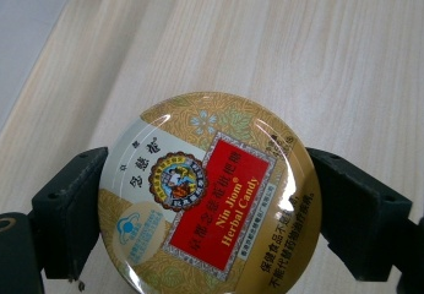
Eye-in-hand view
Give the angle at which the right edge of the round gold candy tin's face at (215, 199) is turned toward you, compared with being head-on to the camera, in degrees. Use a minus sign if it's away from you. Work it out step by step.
Normal (right, down, forward): x=0.11, y=-0.13, z=-0.99
Result: -7
